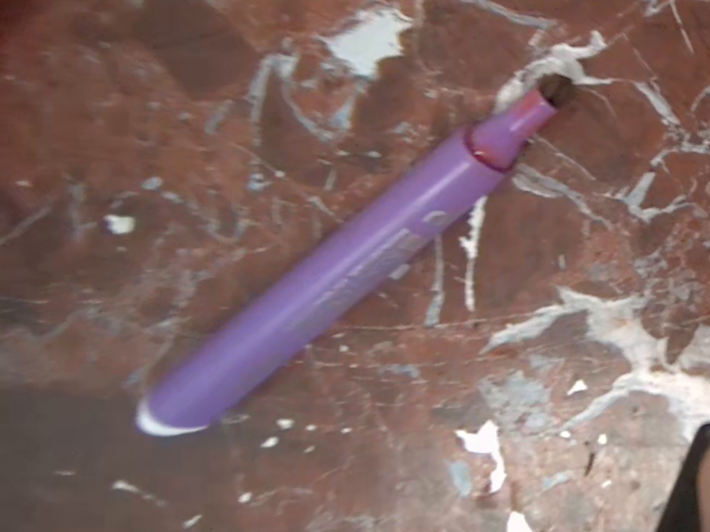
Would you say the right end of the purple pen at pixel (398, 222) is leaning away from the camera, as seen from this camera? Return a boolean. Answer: false
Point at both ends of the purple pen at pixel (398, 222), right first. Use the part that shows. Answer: (568, 80) and (147, 434)
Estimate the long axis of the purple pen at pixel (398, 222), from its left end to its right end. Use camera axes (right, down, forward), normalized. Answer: x=0.61, y=-0.57, z=-0.55
